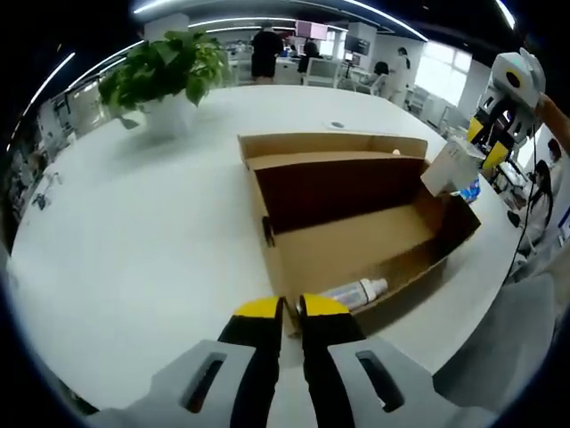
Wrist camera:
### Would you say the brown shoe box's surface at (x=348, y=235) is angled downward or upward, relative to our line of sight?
Up.

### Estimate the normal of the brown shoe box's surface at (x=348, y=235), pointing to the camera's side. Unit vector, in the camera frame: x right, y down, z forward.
[0.07, -0.60, -0.80]

